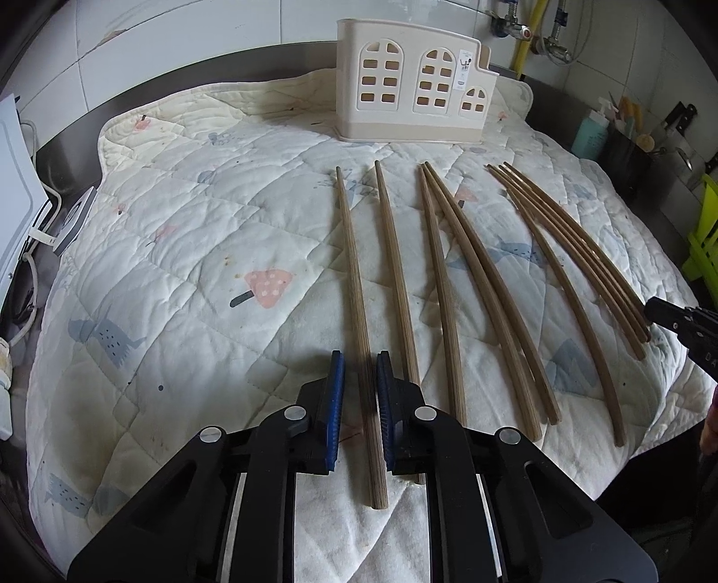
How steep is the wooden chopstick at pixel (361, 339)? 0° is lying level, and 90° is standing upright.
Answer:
0°
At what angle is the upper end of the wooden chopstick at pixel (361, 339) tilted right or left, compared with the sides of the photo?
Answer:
left by 7°
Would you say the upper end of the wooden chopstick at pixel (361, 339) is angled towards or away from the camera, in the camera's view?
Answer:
away from the camera
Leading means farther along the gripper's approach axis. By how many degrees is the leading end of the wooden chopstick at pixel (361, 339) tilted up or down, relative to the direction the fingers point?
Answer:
up by 39°
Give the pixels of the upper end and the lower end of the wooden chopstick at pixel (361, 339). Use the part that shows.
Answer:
(340, 166) and (383, 509)
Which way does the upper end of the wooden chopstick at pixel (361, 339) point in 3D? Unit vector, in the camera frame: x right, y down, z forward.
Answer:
[-0.10, -0.81, 0.58]
